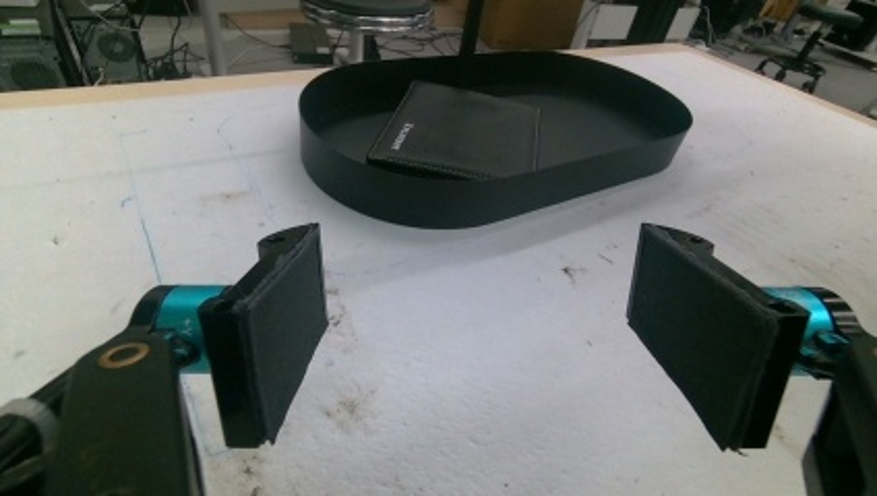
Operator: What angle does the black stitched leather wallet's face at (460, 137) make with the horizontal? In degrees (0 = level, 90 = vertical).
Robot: 3 degrees
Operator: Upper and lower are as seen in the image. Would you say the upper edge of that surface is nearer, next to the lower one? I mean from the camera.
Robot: No
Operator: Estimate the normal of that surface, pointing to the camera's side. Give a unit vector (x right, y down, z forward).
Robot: x=0.13, y=-0.71, z=-0.69
